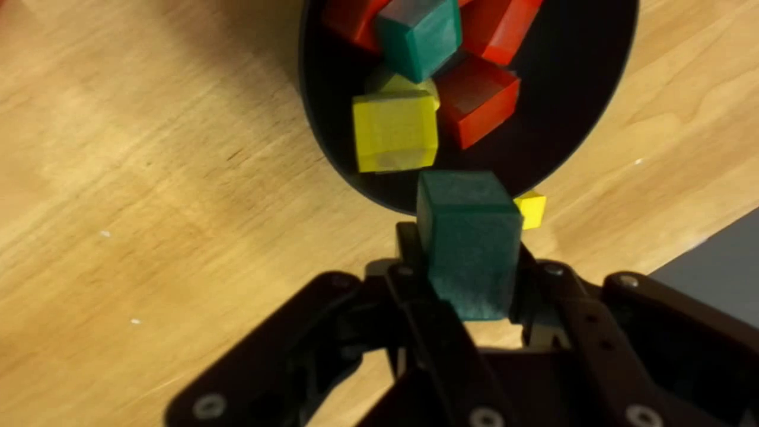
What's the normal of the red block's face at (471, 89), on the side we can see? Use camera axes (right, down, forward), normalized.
[-0.33, -0.42, -0.85]
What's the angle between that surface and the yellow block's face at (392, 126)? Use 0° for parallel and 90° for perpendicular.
47°.
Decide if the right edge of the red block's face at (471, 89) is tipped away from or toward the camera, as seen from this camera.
Toward the camera.
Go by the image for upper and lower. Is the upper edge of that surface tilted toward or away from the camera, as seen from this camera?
Away from the camera.
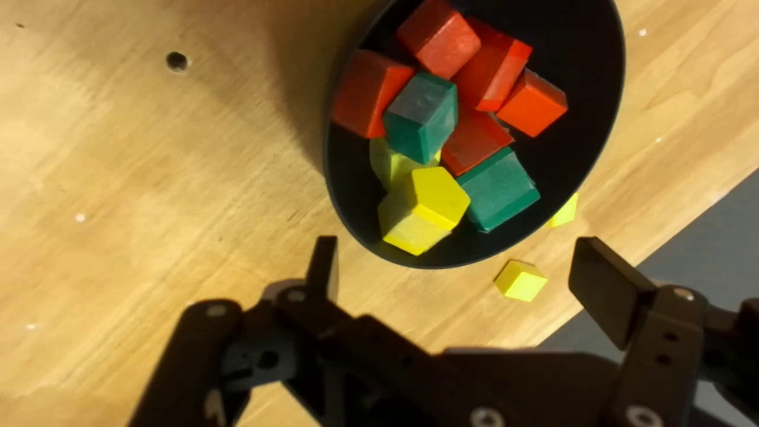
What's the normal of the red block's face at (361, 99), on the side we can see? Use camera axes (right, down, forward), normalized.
[-0.45, 0.15, -0.88]
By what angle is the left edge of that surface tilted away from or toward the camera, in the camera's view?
Away from the camera by 29°.
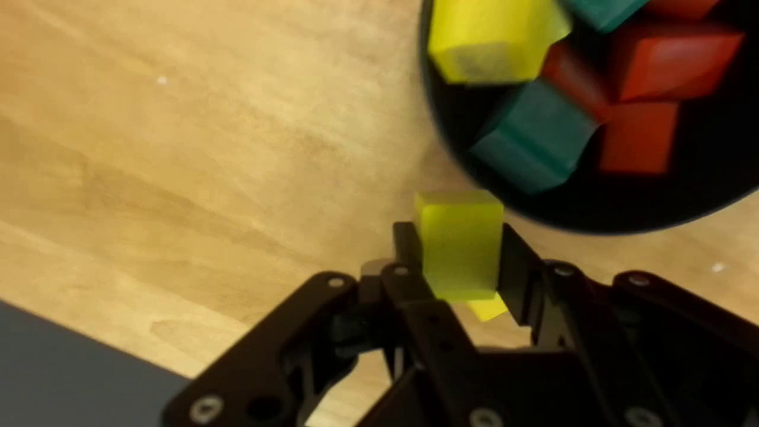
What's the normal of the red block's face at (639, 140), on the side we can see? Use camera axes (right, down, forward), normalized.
[-0.53, 0.08, -0.84]
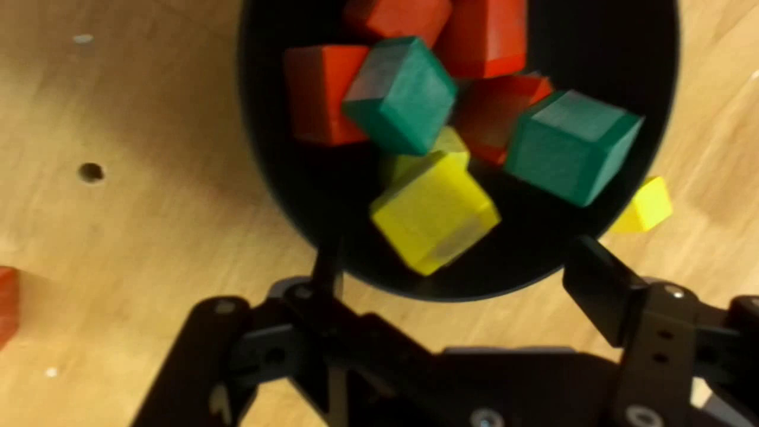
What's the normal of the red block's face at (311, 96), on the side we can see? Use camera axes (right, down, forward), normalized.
[-0.73, 0.26, -0.63]
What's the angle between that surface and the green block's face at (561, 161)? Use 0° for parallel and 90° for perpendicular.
13°.
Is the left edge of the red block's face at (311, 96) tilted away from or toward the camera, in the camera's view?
Away from the camera.
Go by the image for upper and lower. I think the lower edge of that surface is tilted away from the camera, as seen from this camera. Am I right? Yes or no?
Yes.
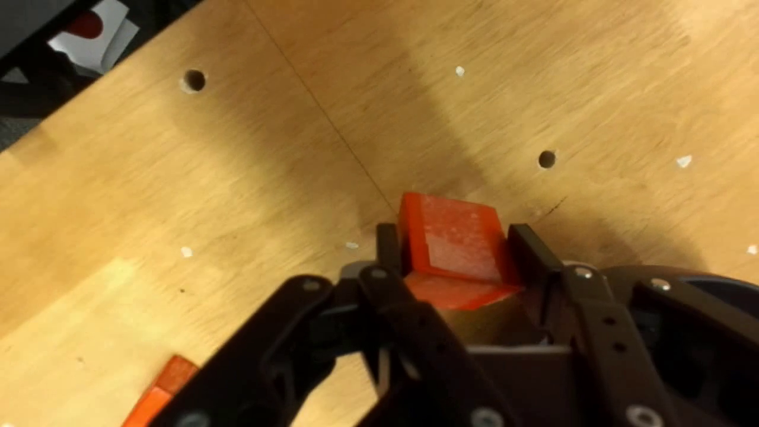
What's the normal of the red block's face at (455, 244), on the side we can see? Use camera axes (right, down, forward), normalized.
[0.19, -0.73, -0.66]
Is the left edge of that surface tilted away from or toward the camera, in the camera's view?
Toward the camera.
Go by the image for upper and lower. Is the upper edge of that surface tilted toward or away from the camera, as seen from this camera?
Away from the camera.
